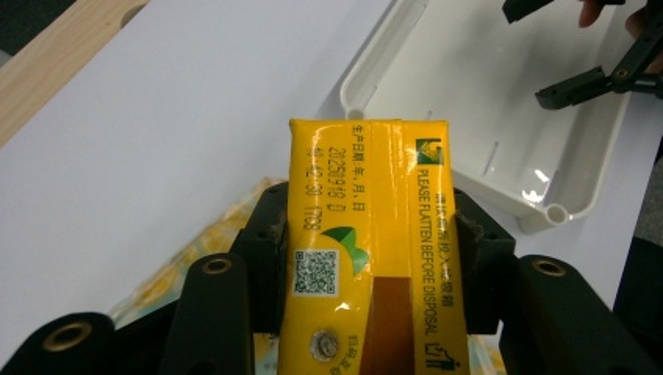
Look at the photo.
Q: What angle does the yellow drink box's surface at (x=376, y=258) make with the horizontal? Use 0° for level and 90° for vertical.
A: 2°
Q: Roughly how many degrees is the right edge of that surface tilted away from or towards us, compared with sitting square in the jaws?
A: Away from us by 1°
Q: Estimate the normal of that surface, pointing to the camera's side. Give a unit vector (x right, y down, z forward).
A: [0.02, -0.31, -0.95]
